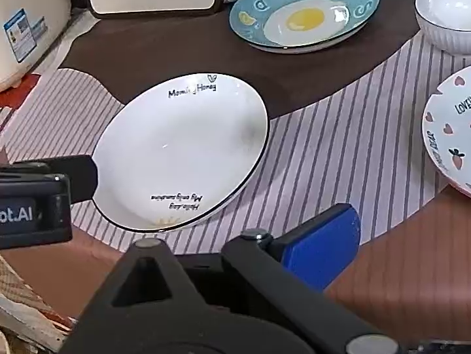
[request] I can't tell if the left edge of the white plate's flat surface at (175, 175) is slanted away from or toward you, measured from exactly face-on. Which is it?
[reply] away from me
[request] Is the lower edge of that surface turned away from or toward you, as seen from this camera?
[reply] toward me
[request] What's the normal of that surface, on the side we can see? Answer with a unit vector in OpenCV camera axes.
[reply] x=-0.33, y=-0.63, z=-0.71
